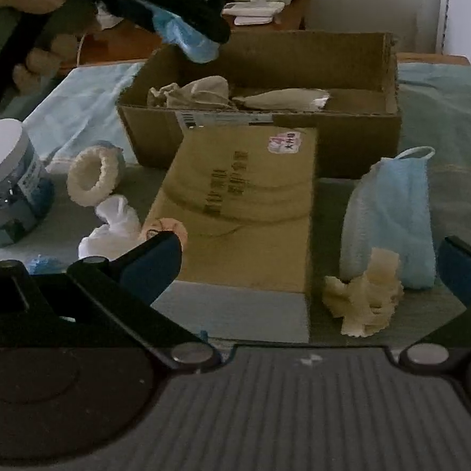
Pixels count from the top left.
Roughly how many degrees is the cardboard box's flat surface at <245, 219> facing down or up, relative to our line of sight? 41° up
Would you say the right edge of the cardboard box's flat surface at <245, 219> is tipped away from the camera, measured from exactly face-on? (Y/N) N
